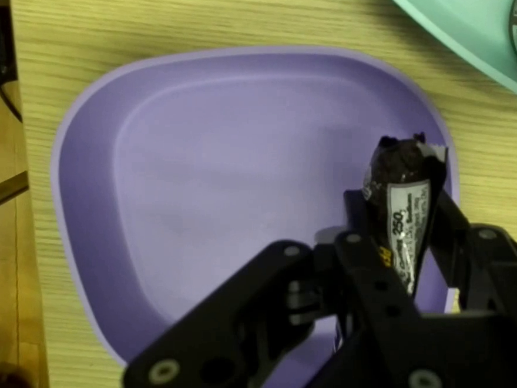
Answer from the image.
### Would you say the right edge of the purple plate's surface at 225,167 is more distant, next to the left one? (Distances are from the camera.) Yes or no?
no

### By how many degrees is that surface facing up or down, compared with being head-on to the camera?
19 degrees down

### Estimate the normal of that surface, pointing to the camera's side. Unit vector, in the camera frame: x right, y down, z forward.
x=-0.13, y=0.38, z=-0.92

